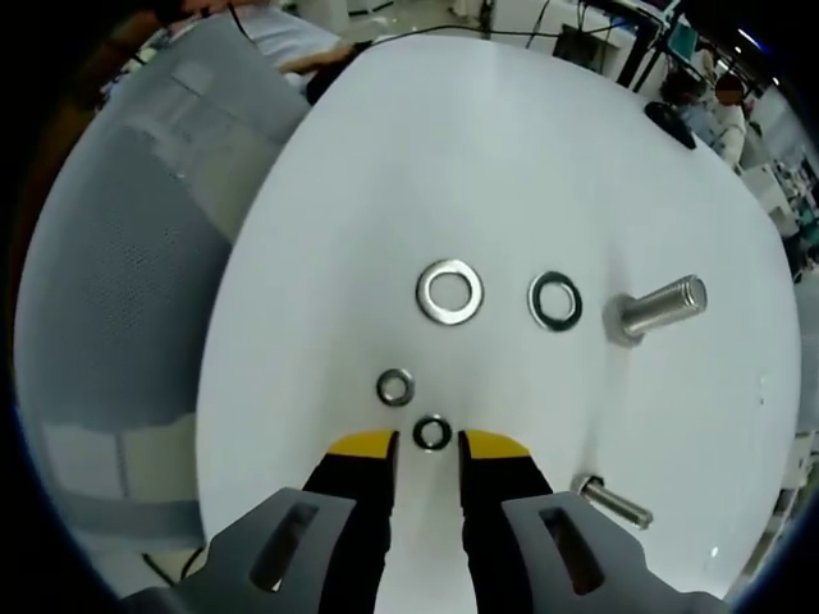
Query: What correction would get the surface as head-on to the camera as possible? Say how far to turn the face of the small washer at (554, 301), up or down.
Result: Turn it down by 18°
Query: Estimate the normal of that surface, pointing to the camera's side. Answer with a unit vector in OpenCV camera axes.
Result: (-0.05, -0.26, -0.96)
